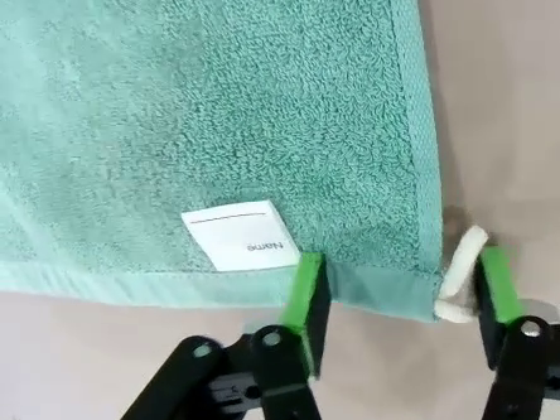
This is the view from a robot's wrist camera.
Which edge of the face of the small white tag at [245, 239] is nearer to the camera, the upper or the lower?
the upper edge
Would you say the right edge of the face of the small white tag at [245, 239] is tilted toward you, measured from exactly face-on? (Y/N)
Y
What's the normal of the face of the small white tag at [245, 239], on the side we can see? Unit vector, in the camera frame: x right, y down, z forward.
[-0.26, 0.45, -0.85]
